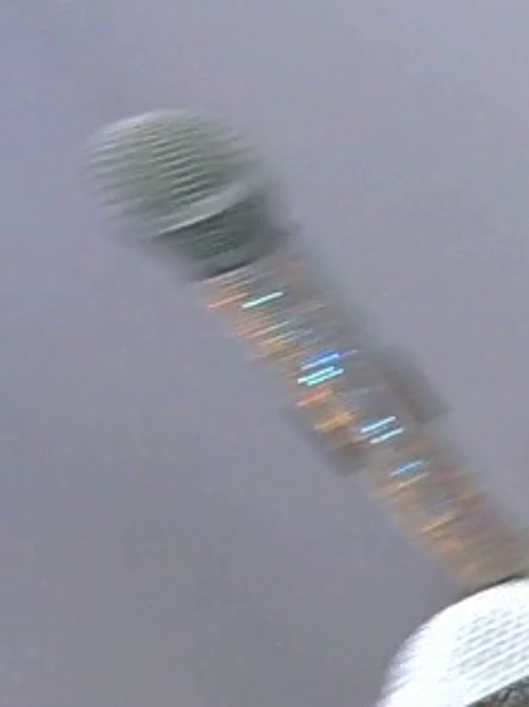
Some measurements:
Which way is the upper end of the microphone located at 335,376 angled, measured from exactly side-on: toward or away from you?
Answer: toward
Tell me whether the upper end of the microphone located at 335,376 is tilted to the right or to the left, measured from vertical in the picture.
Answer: left
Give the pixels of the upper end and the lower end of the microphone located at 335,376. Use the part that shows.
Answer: 128,118 and 502,585
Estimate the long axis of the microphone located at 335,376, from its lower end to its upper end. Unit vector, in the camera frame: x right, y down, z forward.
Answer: [-0.51, -0.73, -0.45]
